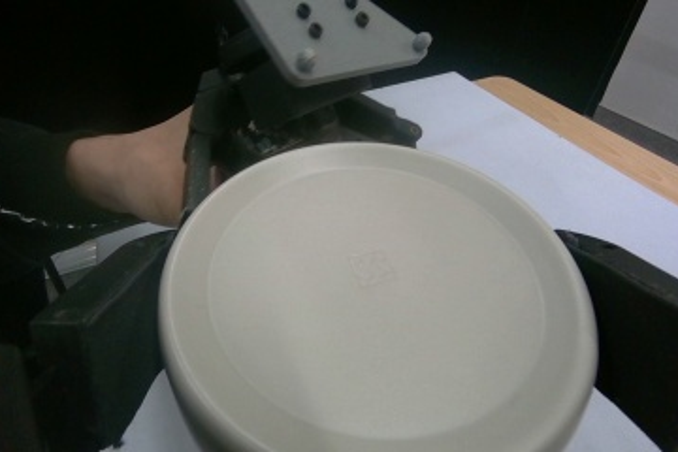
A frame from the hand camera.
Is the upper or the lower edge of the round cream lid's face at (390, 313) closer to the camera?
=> Lower.
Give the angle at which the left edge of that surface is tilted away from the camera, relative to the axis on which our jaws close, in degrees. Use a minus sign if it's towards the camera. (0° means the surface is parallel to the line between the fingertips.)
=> -1
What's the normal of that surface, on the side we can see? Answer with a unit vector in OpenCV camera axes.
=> x=0.06, y=-0.65, z=-0.76
